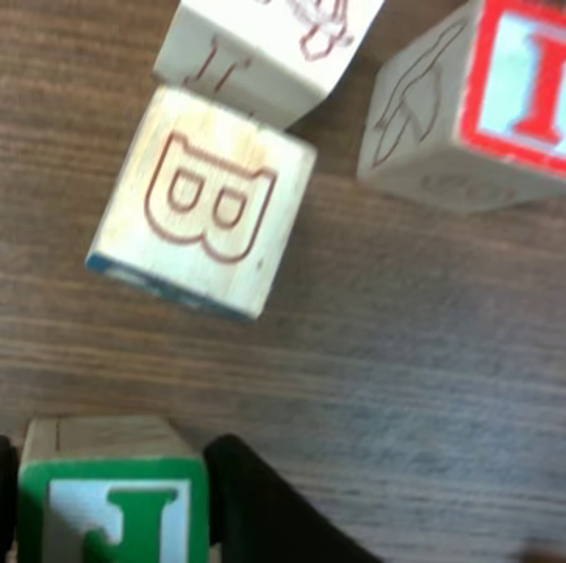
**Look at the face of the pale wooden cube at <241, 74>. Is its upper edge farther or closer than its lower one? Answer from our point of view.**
closer

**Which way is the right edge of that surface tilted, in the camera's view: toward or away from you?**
toward me

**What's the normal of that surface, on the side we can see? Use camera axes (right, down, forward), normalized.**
(-0.45, 0.85, -0.25)

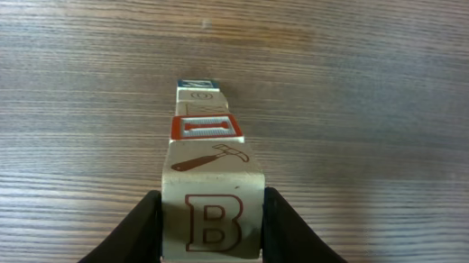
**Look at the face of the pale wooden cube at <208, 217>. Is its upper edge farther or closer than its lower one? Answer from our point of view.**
closer

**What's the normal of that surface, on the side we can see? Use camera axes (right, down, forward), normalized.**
(0.13, 0.22, -0.97)

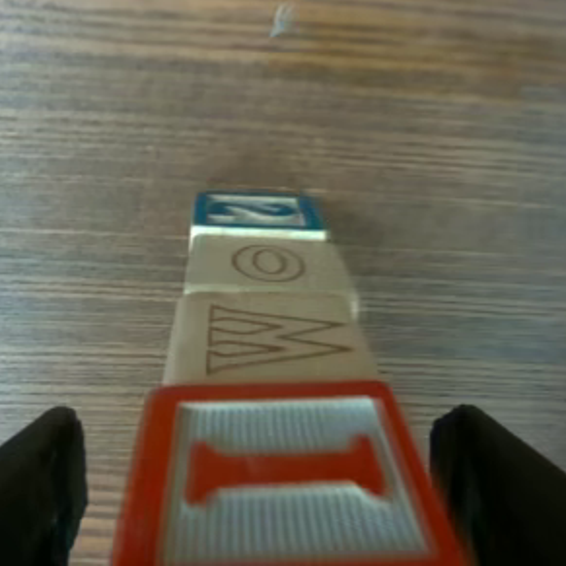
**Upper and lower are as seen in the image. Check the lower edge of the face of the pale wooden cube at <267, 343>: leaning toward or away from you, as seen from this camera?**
toward me

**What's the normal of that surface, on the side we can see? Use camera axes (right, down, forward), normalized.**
(0.06, -0.93, -0.36)

